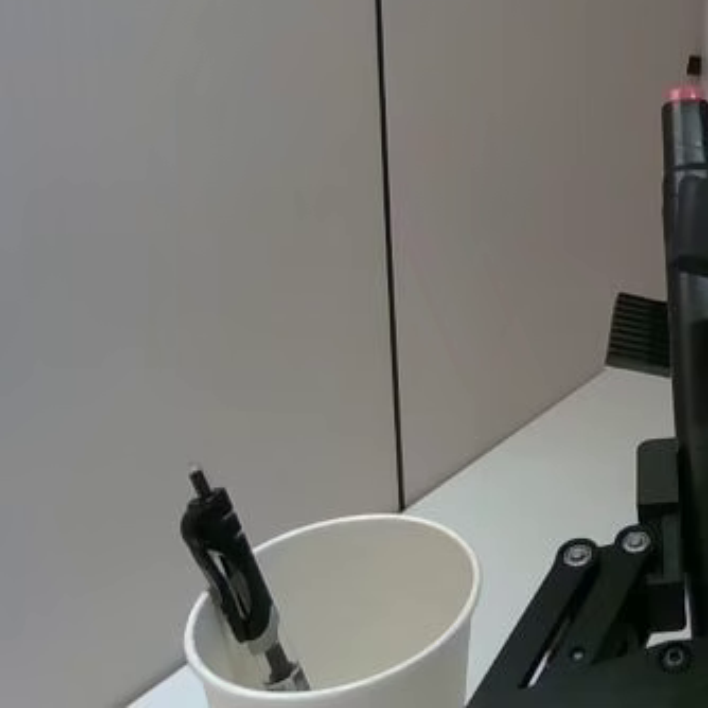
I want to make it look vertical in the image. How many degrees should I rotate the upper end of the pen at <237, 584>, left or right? Turn it 25 deg right
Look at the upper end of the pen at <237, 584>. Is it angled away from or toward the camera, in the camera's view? Toward the camera
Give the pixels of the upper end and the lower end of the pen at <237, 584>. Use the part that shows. <184, 472> and <291, 701>
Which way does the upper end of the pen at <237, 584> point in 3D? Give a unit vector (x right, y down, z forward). x=-0.38, y=-0.90, z=-0.21
